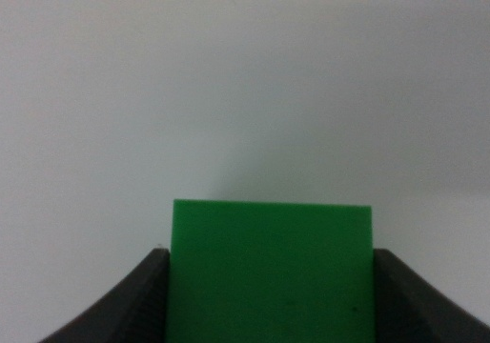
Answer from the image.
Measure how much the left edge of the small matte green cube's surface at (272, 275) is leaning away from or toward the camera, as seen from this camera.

toward the camera by 4 deg

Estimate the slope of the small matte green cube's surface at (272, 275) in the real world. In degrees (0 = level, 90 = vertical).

8 deg

